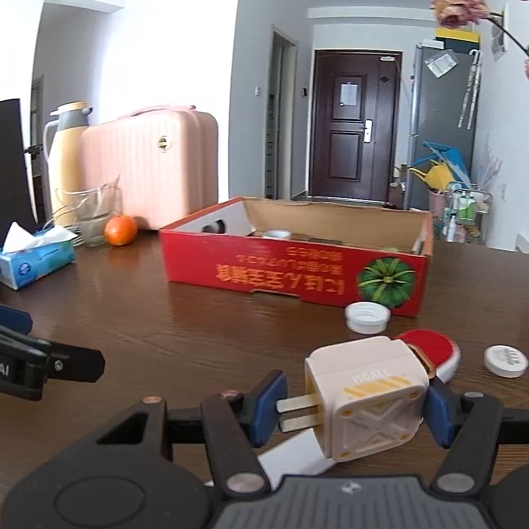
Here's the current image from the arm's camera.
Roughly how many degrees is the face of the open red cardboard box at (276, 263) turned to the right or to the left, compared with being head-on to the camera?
24 degrees left
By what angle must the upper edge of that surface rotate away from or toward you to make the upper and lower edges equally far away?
Turn it 24 degrees away from me
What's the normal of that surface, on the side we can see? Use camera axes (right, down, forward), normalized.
(-0.41, 0.38, -0.83)
